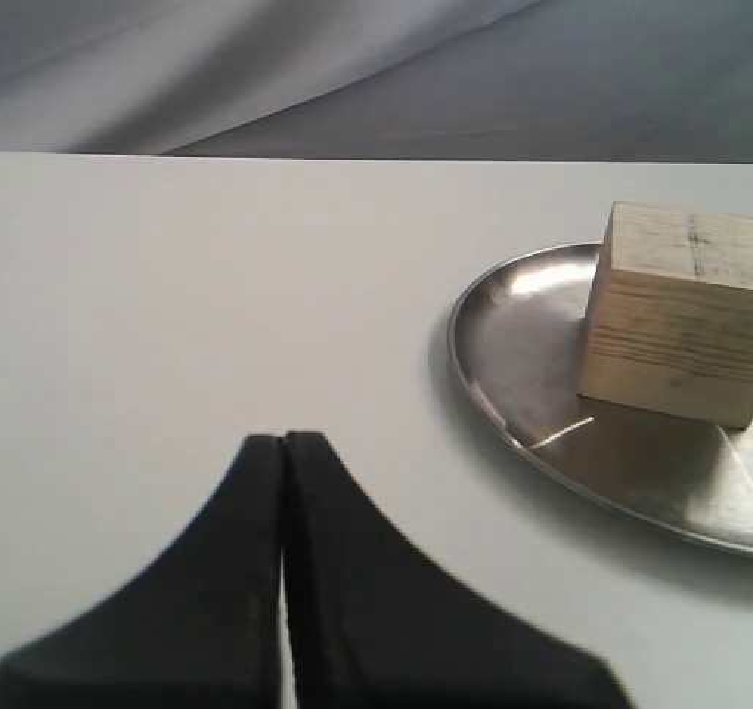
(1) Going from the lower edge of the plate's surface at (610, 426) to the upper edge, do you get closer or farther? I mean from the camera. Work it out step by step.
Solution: Normal (right, down, forward): x=0.07, y=-0.79, z=-0.61
Result: farther
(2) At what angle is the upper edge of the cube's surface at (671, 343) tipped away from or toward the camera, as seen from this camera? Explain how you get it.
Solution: Normal (right, down, forward): x=-0.26, y=0.55, z=-0.79
Result: 32° toward
